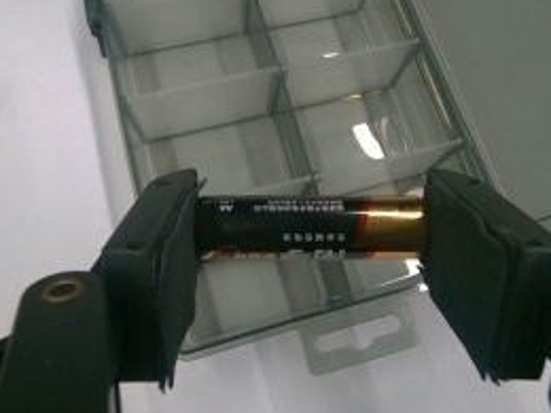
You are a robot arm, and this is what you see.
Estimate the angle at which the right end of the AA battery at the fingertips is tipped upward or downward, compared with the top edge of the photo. downward by 1 deg
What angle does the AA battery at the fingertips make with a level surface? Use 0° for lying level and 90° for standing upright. 5 deg
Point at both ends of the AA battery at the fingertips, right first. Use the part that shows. column 424, row 227 and column 195, row 224
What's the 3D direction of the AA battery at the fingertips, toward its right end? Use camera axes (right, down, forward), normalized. x=1.00, y=0.01, z=-0.01
